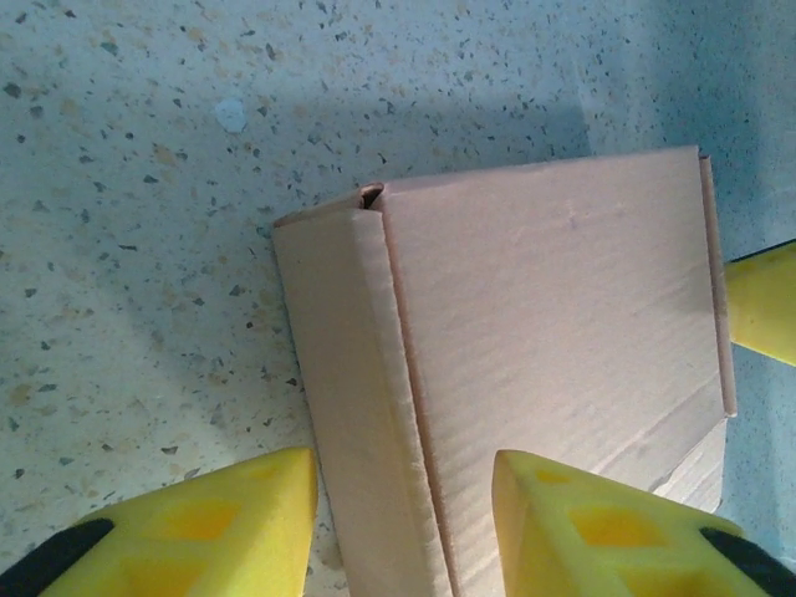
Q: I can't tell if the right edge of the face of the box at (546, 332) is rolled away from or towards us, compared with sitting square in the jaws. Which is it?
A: Away
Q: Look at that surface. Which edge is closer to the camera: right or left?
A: Left
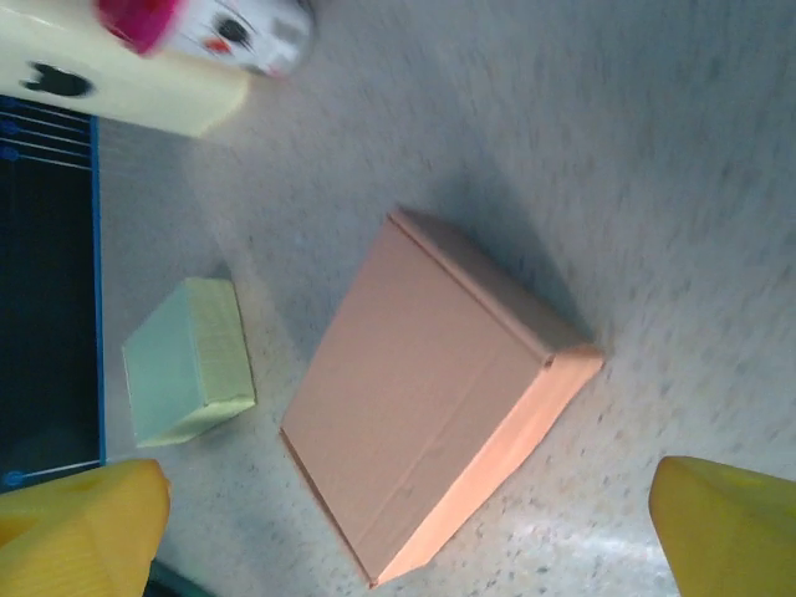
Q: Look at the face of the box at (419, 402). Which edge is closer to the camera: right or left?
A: Right
